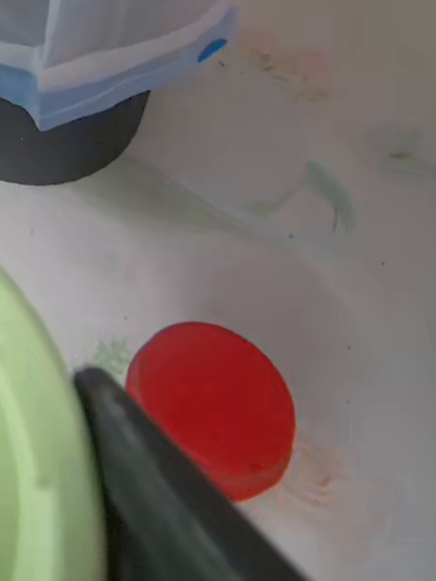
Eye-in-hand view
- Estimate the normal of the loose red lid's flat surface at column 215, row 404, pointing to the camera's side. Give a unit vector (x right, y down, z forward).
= x=0.20, y=-0.32, z=-0.92
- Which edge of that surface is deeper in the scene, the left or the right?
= Right.
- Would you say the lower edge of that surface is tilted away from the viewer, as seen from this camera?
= No.
